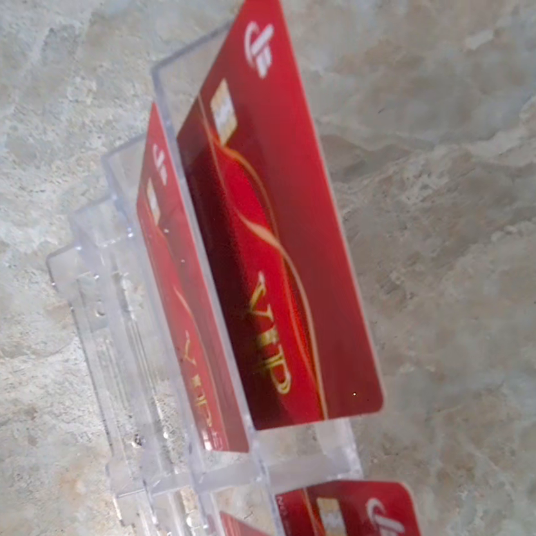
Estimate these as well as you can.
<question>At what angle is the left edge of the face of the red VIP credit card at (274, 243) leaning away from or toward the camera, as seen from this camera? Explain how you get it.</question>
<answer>Normal (right, down, forward): [-0.81, 0.11, -0.58]
Result: away by 54 deg</answer>
